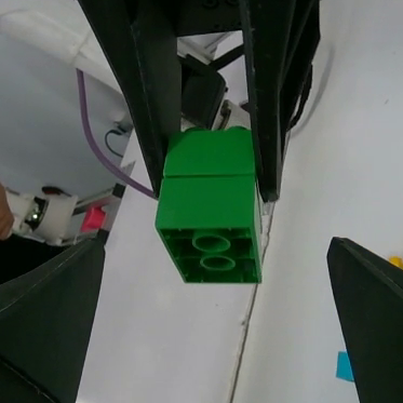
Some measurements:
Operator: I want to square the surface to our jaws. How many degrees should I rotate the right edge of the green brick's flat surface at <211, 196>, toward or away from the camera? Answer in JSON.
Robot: {"turn": "away", "degrees": 5}
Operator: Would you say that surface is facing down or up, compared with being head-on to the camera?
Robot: up
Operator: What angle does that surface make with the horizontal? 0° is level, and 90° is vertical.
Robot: 45 deg
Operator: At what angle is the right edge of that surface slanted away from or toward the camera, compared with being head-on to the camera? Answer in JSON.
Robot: {"direction": "toward", "degrees": 7}
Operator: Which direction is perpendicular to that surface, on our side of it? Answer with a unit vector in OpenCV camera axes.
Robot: [-0.13, -0.52, -0.84]
